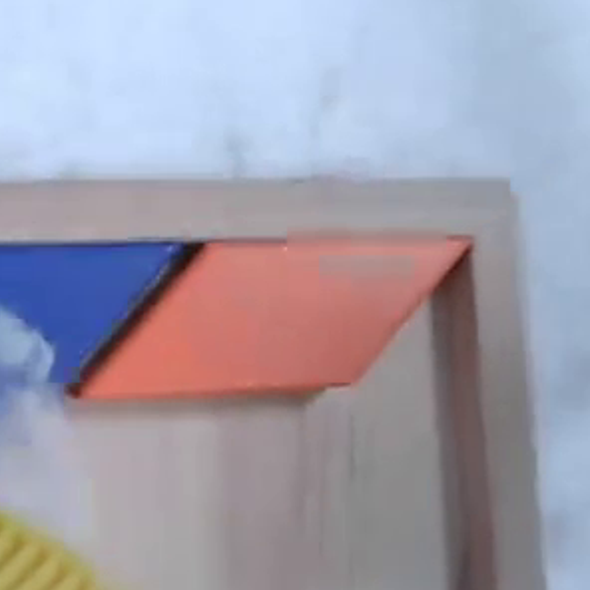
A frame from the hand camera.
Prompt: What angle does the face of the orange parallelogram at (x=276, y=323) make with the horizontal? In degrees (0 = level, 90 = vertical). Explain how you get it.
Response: Normal (right, down, forward): [0.48, 0.03, -0.88]
Up: [0.44, -0.05, -0.90]
Result: 5°.

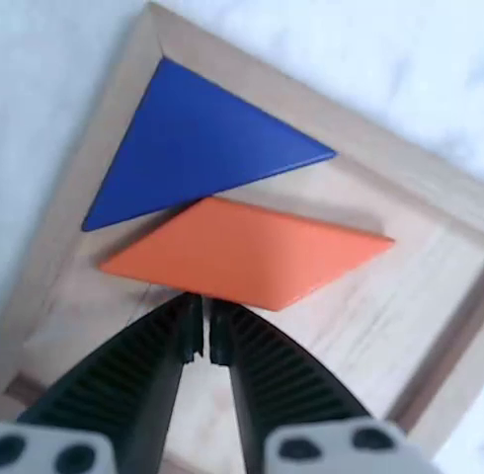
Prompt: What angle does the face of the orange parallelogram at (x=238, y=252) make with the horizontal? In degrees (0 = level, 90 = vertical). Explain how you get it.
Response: Normal (right, down, forward): [0.00, 0.22, -0.97]
Up: [0.02, 0.17, -0.98]
Result: 3°.

